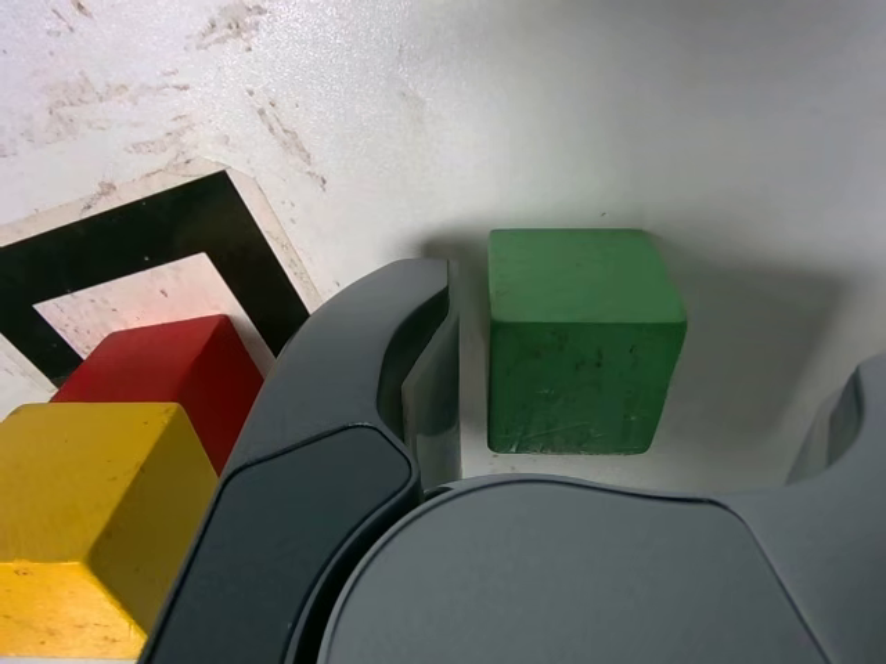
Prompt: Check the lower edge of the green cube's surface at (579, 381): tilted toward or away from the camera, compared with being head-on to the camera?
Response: away

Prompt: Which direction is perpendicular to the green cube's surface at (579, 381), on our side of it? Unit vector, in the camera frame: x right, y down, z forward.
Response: (-0.04, 0.57, -0.82)

